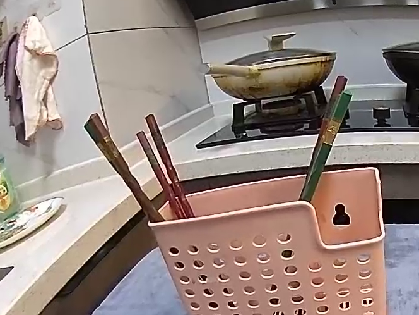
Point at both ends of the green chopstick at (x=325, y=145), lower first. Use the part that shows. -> (x=304, y=201) and (x=347, y=90)
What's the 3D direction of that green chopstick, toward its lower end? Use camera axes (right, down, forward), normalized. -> [-0.18, 0.92, 0.35]
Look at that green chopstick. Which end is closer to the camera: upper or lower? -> the upper end
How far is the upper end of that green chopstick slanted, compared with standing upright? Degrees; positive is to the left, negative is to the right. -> -26
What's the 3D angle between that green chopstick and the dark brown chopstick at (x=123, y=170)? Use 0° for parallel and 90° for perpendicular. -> 41°
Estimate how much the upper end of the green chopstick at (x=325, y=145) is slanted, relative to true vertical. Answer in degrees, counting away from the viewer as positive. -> -3
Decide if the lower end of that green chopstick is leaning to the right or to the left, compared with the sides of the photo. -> to the left
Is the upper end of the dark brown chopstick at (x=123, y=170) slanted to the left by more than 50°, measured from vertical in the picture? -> no
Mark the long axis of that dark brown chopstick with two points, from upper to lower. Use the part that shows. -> (x=88, y=117) and (x=159, y=224)
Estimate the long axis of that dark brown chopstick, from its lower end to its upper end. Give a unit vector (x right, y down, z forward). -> [-0.49, -0.84, -0.22]
